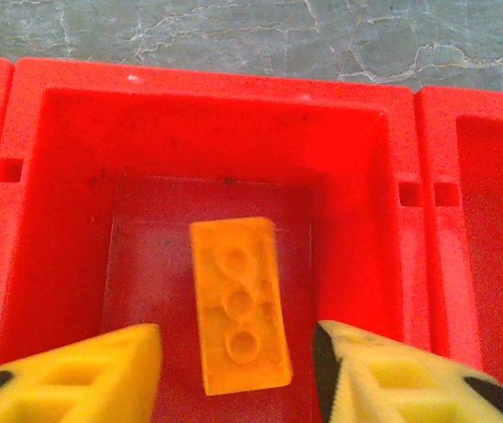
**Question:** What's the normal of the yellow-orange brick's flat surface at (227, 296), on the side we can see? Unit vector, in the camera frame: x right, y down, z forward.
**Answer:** [0.10, -0.23, -0.97]

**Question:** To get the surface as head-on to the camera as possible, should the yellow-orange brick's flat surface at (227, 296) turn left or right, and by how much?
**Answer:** turn it left by 2°

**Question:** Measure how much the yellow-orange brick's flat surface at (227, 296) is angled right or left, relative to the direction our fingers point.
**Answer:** right by 5°

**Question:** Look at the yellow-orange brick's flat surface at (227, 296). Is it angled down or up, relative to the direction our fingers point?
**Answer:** up

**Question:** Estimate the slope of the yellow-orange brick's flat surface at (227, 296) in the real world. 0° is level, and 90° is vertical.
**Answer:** 1°

